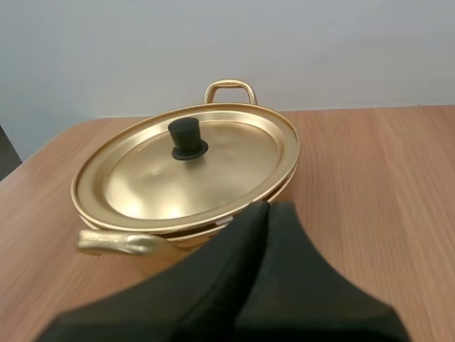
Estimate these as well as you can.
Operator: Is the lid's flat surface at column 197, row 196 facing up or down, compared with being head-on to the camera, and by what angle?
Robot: Up by 52°.
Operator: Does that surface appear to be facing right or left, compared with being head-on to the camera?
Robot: Left.
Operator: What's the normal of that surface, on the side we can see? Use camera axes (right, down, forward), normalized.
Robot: x=-0.18, y=-0.81, z=-0.56
